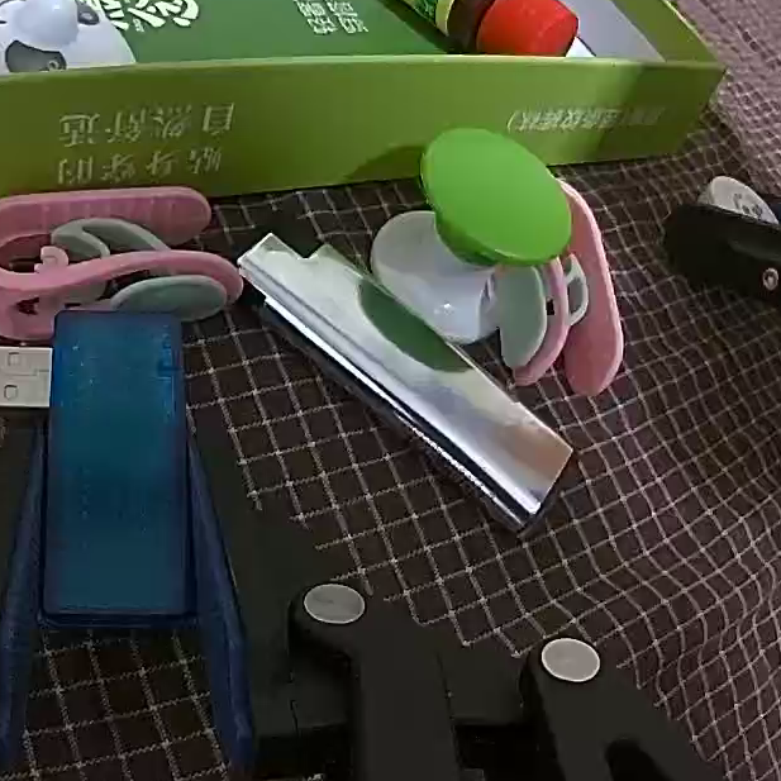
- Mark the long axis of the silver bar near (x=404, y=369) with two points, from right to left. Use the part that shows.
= (x=552, y=498) and (x=251, y=243)
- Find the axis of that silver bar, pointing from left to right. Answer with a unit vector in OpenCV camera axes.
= (0.76, 0.64, -0.04)
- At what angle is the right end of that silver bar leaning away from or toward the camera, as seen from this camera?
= 3° toward the camera
